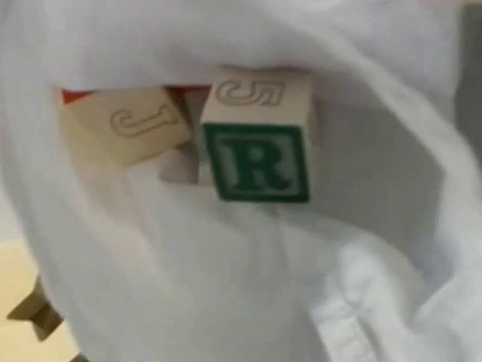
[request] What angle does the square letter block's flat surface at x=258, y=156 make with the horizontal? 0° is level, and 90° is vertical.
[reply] 5 deg
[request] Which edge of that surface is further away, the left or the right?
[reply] the left edge
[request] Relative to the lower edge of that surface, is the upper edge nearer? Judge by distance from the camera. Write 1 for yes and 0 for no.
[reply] 1
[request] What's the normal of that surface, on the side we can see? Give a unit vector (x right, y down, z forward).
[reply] x=-0.18, y=0.63, z=-0.75
